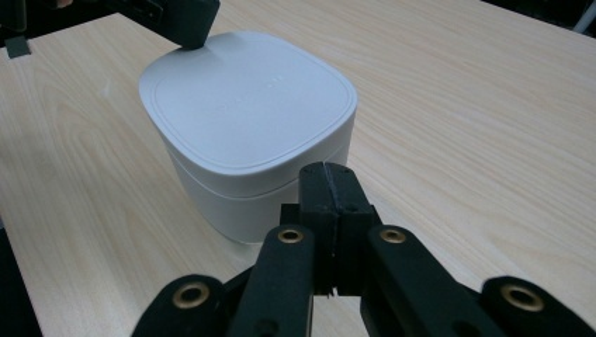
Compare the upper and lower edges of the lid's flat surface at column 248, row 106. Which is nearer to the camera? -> the lower edge
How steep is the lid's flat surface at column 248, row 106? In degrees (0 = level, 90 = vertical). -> 1°
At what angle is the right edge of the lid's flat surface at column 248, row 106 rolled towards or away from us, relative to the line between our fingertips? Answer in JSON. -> {"direction": "towards", "degrees": 1}
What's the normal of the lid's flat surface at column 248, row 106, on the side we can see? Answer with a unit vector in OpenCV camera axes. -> [0.00, -0.61, -0.79]
